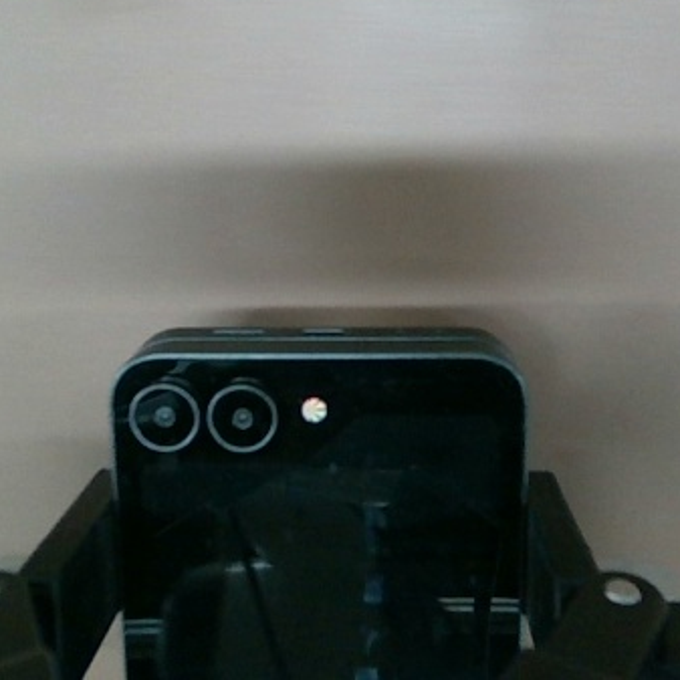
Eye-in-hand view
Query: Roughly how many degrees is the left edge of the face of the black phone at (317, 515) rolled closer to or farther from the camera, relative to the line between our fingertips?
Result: closer by 2°
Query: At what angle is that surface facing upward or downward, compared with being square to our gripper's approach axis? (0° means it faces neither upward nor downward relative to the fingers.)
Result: down by 1°
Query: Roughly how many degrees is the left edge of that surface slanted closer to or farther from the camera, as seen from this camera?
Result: farther by 2°
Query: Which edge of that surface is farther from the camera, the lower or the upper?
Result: lower
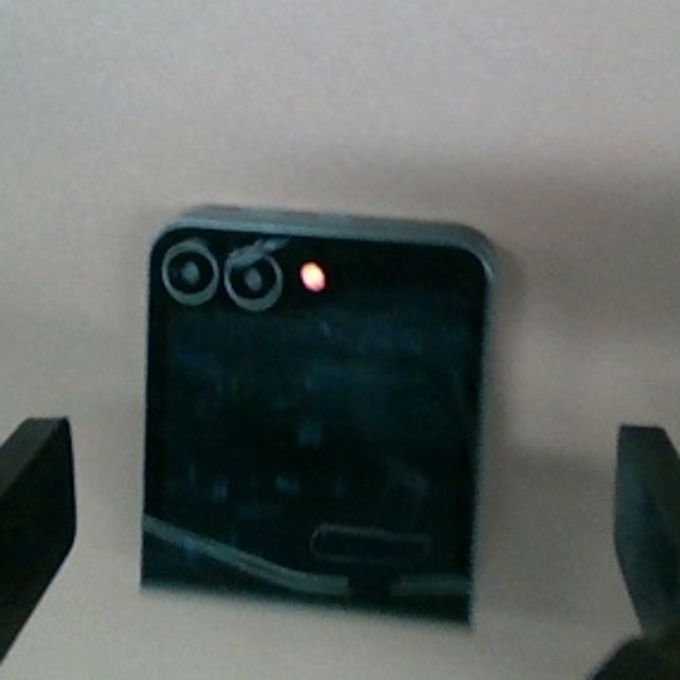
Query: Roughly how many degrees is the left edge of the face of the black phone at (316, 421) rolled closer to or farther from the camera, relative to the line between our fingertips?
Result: farther by 6°
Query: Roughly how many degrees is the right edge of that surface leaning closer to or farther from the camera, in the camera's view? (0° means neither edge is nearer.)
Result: closer by 13°
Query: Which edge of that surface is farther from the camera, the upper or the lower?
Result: lower
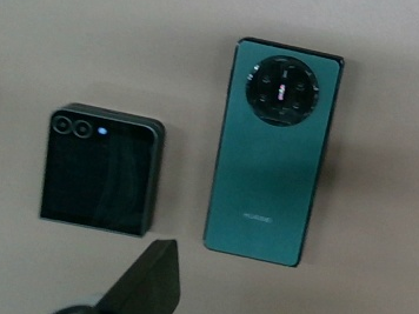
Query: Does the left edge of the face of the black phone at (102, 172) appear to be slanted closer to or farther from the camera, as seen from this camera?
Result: farther
